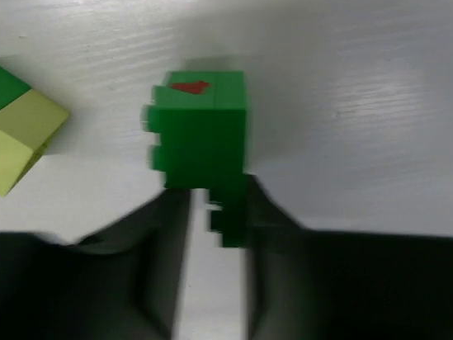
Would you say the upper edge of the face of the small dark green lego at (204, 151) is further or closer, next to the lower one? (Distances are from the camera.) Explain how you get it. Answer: Normal (right, down, forward): (-0.05, 0.55, -0.83)
Result: closer
